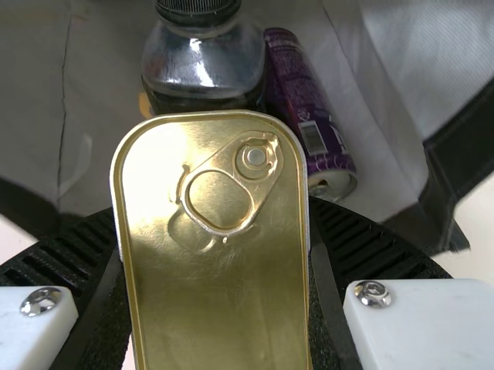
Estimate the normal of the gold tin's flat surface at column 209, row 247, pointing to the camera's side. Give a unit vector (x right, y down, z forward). [0.04, 0.07, -1.00]
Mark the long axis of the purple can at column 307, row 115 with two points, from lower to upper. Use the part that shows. column 343, row 198 and column 269, row 28
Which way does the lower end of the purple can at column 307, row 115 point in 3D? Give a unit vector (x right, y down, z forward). [0.23, 0.85, -0.48]
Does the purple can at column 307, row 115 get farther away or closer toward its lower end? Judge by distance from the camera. Closer.
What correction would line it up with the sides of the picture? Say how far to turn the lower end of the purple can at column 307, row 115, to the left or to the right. Turn it left by 24 degrees.
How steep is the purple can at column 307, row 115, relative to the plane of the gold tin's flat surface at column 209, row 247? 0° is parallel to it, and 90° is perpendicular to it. 33 degrees.
